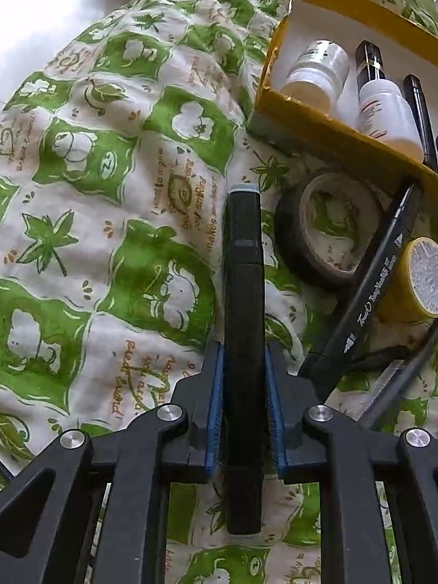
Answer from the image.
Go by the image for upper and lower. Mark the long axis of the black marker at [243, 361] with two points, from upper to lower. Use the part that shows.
[242, 185] and [244, 535]

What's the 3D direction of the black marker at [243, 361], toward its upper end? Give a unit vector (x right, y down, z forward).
x=0.01, y=-0.98, z=0.22

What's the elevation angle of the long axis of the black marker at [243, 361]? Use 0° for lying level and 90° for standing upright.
1°.

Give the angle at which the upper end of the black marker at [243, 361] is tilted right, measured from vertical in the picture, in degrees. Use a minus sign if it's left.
0

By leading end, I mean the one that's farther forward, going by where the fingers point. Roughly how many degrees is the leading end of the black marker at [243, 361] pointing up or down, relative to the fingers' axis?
Up by 58°.

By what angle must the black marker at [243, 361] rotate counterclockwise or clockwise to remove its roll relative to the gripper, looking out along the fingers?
0°.

